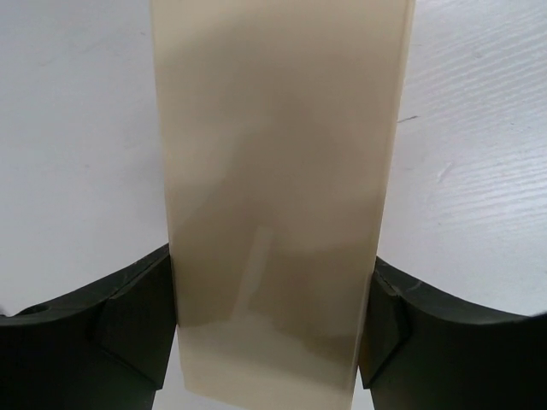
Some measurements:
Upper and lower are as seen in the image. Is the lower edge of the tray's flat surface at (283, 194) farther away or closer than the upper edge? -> Farther away
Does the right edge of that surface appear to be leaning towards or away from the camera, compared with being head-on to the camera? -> Towards
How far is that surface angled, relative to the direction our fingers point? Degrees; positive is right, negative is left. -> -15
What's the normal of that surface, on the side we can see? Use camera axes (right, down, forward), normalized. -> x=-0.23, y=0.34, z=-0.91
